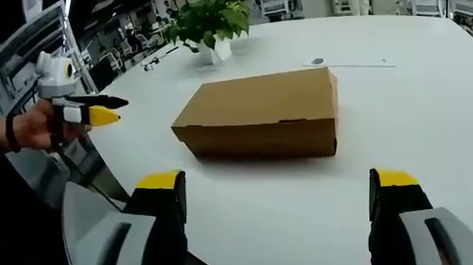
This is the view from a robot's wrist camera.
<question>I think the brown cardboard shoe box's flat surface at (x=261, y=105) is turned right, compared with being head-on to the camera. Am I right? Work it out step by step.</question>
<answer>Normal (right, down, forward): (-0.35, -0.69, -0.63)
Result: No</answer>
